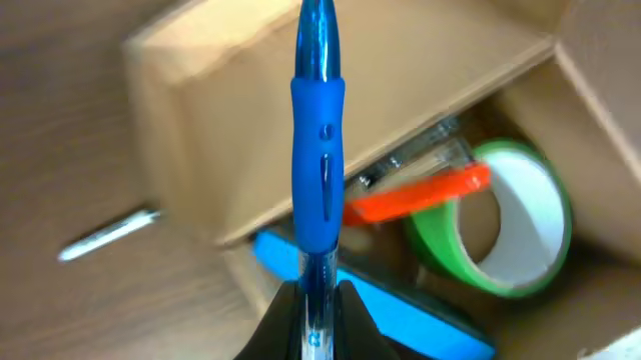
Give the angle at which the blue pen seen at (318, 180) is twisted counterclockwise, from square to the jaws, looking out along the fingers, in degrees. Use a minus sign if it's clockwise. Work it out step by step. Ends: upper (319, 0); lower (318, 359)
Axis, lower to upper (right, down, forward): [0.00, -0.98, -0.19]
Fingers: [0.01, -0.44, 0.90]
Result: 0
